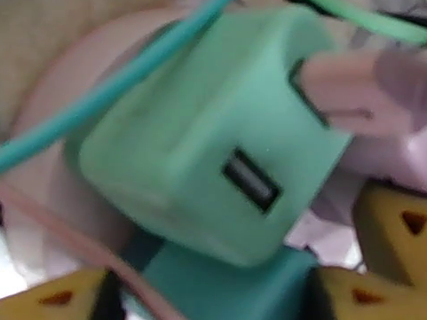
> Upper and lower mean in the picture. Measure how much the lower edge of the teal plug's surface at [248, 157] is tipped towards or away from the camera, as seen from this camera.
away from the camera by 9°
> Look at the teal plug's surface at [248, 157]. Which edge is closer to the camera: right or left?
the left edge
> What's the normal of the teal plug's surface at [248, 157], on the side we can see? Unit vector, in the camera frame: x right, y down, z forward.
(0.53, 0.13, -0.83)
